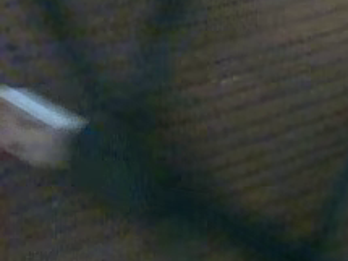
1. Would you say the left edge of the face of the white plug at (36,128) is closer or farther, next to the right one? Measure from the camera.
Farther.
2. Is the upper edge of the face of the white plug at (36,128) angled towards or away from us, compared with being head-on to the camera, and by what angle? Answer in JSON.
{"direction": "away", "degrees": 12}
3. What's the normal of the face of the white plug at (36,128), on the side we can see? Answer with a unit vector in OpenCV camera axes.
x=-0.16, y=-0.22, z=-0.96
